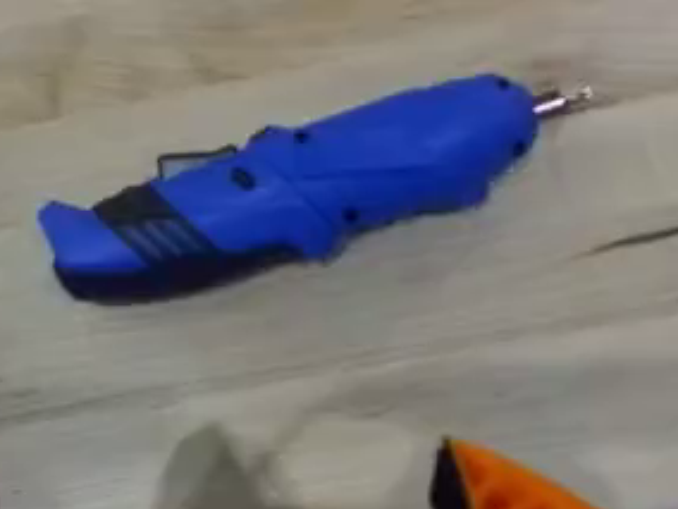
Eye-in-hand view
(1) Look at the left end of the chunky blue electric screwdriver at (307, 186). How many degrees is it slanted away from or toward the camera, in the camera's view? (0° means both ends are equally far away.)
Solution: 5 deg toward
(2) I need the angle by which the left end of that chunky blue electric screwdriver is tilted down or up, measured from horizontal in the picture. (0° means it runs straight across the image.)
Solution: 19 deg down
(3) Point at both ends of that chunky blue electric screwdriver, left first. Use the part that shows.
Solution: (55, 270) and (590, 91)
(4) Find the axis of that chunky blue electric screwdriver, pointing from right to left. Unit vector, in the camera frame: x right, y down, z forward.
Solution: (-0.95, 0.30, -0.10)
